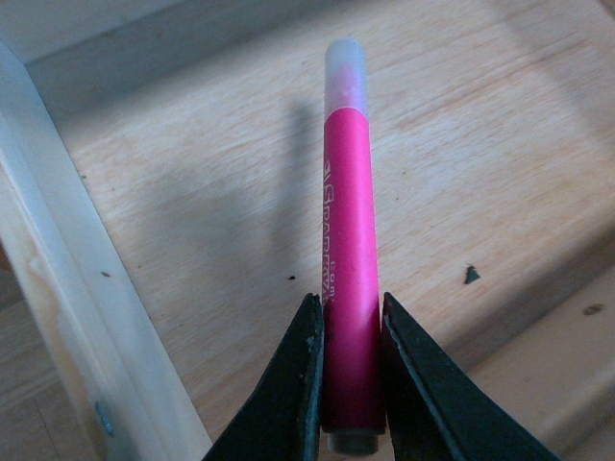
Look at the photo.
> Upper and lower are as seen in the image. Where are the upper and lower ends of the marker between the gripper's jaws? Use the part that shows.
<344, 38> and <353, 454>
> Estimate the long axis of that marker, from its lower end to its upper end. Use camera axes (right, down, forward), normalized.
(0.04, -0.86, 0.51)
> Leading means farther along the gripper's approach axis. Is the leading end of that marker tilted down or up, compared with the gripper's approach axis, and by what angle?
up by 30°
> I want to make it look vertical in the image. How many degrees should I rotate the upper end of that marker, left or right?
turn it right by 1°
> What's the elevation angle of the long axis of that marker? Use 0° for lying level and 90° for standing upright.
15°
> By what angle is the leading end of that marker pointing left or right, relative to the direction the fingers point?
right by 2°
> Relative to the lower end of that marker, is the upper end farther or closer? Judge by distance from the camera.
farther
